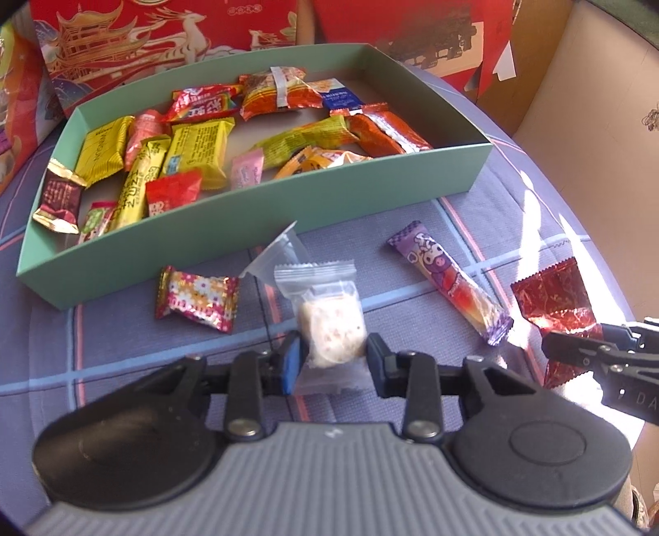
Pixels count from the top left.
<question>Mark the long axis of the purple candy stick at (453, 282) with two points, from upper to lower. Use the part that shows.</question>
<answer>(399, 228) and (504, 338)</answer>
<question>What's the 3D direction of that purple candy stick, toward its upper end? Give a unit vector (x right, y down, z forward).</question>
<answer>x=-0.64, y=-0.71, z=0.28</answer>
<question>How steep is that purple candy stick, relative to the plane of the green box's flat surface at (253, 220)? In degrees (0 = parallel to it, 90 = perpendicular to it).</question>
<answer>71°</answer>
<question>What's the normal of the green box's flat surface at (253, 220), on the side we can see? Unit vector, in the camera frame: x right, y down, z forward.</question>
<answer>x=0.38, y=0.81, z=-0.44</answer>
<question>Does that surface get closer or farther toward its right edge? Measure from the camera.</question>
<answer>farther</answer>
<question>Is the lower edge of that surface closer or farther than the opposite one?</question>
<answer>farther</answer>
